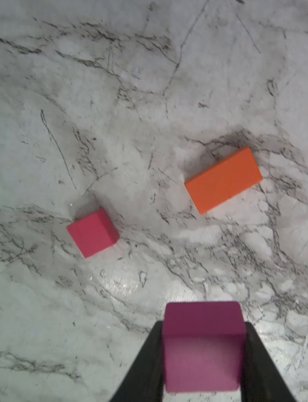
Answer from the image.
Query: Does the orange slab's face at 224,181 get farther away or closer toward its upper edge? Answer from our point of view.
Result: closer
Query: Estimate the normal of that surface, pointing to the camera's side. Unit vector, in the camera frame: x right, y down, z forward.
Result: x=-0.12, y=0.27, z=-0.96
